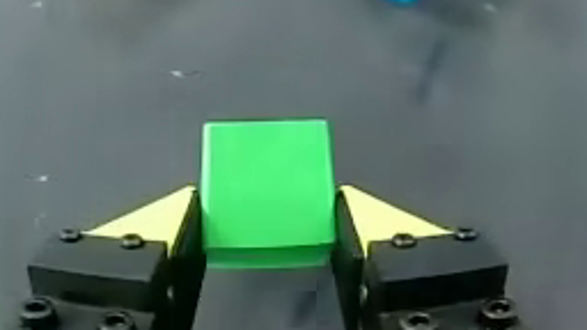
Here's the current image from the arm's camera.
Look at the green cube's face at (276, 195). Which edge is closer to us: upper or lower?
The lower edge
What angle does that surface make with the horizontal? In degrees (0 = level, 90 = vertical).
1 deg
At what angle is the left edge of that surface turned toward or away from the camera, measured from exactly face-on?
2 deg toward the camera
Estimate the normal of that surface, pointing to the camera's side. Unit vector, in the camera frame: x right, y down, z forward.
[0.07, -0.36, -0.93]
